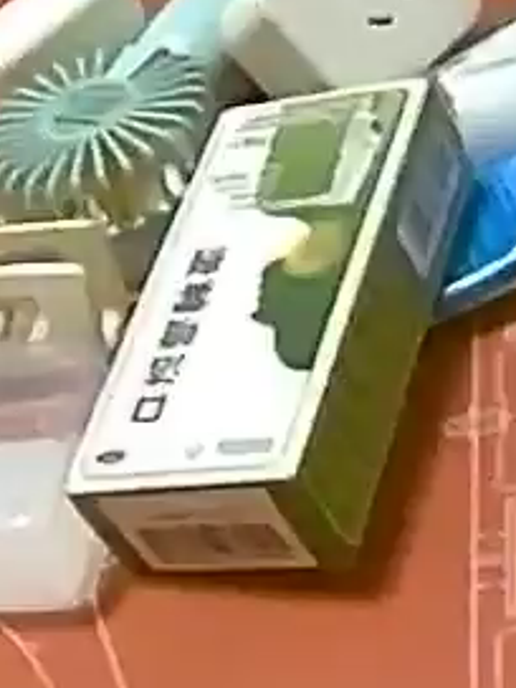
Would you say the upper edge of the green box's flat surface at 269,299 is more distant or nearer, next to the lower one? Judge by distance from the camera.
more distant
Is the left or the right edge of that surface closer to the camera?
the right edge
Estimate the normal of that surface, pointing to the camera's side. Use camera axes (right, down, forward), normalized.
[-0.43, -0.64, -0.64]
